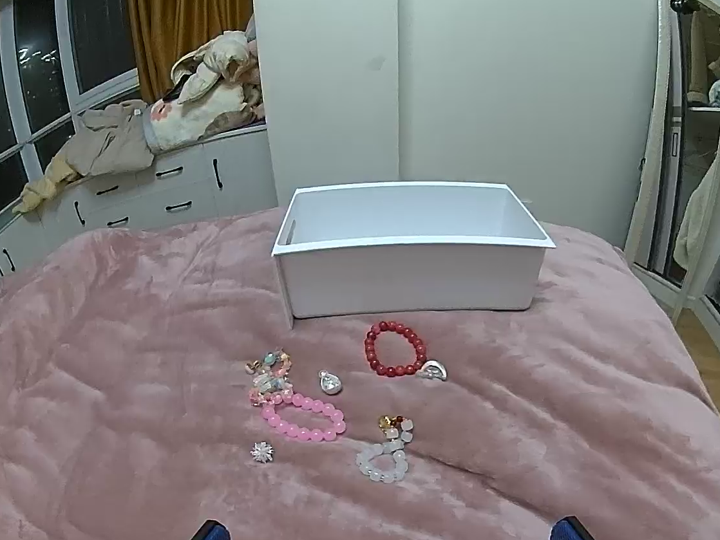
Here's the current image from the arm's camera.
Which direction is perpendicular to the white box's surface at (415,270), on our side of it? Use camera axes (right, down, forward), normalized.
x=0.01, y=0.61, z=-0.79

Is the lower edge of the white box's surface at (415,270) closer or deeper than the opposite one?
Deeper.

